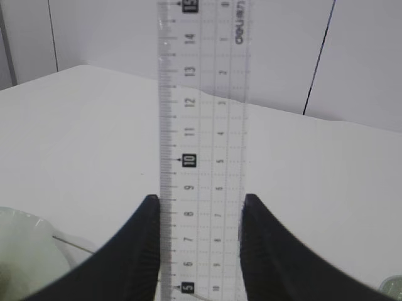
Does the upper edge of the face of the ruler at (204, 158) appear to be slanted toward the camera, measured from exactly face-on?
yes
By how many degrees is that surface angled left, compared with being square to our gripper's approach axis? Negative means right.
0
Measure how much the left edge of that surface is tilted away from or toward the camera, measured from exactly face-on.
toward by 2 degrees
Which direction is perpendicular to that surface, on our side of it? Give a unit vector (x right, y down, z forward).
x=0.02, y=0.23, z=-0.97
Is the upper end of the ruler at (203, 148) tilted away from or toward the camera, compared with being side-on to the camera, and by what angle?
toward by 15 degrees
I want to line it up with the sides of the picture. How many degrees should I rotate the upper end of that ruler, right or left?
0 degrees
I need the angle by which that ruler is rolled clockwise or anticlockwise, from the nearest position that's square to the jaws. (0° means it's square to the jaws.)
0 degrees
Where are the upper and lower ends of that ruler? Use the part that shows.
(202, 0) and (203, 300)
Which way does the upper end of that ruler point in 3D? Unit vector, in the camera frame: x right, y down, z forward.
x=0.00, y=-0.97, z=-0.22
